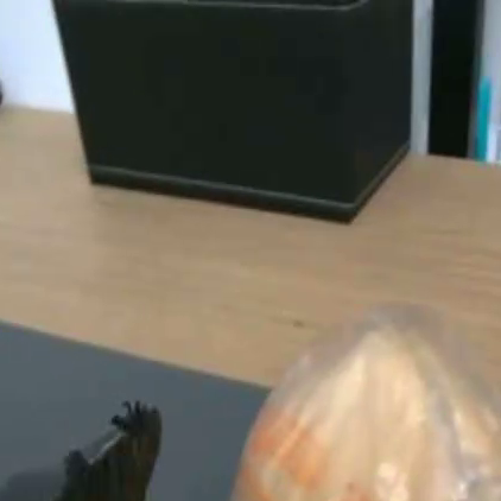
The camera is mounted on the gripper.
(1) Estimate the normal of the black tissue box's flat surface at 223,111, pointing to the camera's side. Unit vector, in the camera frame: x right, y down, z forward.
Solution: [-0.48, 0.38, -0.79]
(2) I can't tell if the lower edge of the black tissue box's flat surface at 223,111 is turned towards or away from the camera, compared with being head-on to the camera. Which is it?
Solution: Away from the camera
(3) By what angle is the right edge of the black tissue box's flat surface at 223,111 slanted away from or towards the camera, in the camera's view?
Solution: Towards the camera by 32 degrees
